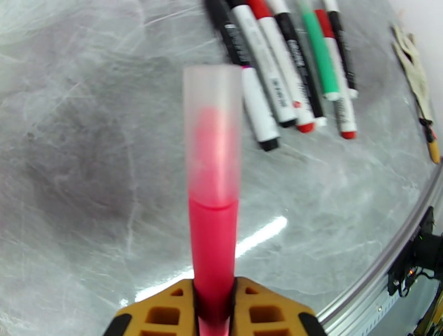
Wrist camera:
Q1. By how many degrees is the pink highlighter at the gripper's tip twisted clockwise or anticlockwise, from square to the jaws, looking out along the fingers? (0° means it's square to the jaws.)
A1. 0°

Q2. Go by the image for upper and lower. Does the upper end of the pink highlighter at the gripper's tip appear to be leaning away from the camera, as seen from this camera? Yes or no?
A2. No

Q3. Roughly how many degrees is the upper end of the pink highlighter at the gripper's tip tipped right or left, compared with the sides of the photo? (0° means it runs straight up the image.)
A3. 0°

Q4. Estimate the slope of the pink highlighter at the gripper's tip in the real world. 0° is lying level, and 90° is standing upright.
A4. 18°

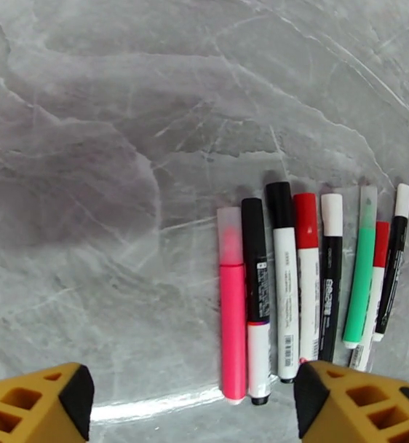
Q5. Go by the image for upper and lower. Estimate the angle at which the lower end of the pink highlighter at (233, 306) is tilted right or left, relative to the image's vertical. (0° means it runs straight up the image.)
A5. 1° right

